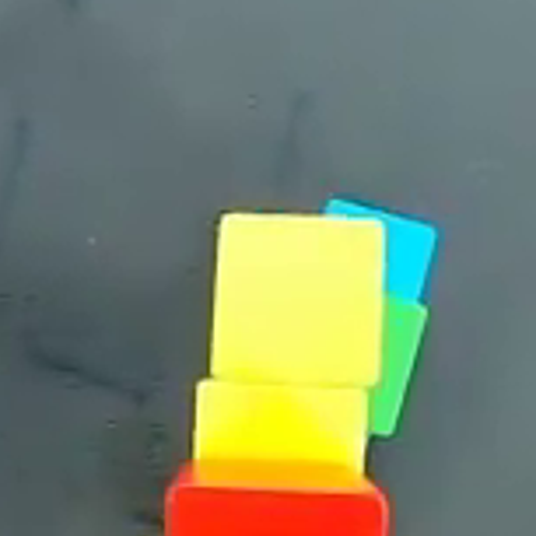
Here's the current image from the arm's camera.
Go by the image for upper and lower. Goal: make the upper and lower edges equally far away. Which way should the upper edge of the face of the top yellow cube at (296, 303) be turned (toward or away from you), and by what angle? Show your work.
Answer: Normal (right, down, forward): (-0.02, -0.09, -1.00)
Result: Turn it toward me by 2 deg.
